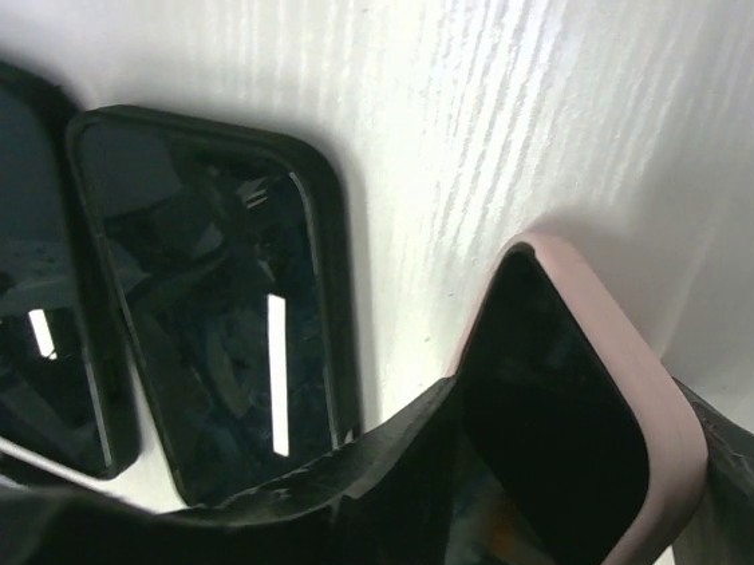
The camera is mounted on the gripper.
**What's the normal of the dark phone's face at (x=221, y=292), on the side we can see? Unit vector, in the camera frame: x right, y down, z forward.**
x=-0.50, y=0.38, z=-0.78

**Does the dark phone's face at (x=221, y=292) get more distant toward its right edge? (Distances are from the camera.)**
no

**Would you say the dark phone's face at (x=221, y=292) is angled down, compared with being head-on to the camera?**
yes

